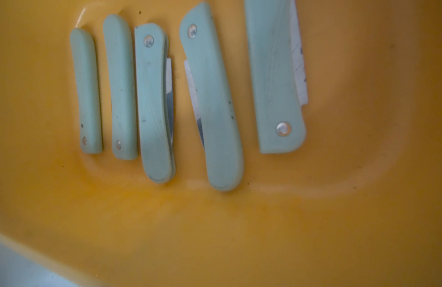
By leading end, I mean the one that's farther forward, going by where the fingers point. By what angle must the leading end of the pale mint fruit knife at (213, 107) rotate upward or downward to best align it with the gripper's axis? turn it 62° down
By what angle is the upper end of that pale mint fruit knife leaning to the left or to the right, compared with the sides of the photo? 12° left
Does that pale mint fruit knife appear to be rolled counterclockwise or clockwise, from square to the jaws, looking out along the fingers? CCW
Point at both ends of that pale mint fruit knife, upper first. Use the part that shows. (192, 5) and (230, 190)
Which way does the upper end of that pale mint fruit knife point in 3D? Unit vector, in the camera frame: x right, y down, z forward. x=-0.22, y=-0.98, z=0.02
